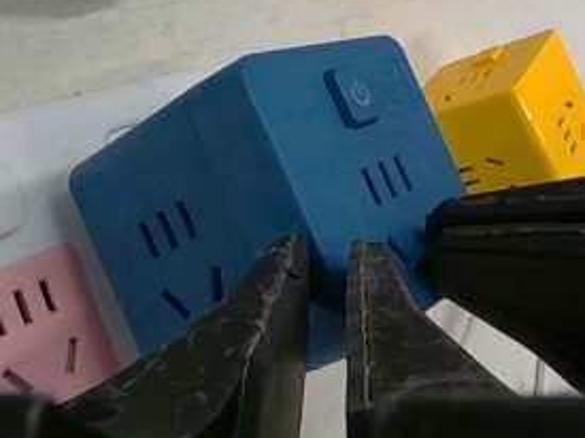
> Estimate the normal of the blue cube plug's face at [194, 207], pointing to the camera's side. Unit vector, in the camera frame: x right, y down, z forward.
[-0.61, 0.26, -0.75]
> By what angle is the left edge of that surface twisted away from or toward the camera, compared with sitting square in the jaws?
Away by 33°
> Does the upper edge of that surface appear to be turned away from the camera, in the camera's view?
No
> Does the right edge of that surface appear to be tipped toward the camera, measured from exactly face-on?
Yes
